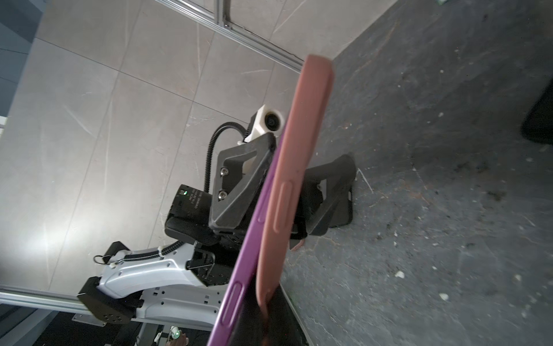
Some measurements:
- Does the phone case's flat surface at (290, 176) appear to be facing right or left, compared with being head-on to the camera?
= Right.
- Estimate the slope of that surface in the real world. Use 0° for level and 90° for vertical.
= 81 degrees.
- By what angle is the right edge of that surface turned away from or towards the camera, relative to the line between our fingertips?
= Away from the camera by 3 degrees.
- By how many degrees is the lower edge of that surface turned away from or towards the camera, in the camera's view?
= Away from the camera by 4 degrees.
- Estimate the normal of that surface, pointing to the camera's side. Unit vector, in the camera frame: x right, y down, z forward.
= (0.12, 0.05, -0.99)
